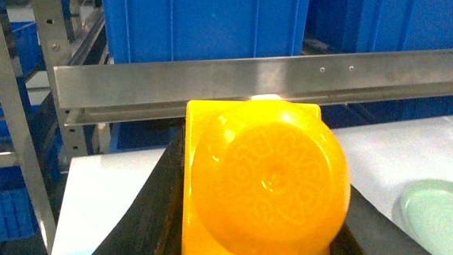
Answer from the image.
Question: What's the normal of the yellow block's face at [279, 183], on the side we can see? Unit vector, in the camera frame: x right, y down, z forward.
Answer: [0.03, 0.01, -1.00]

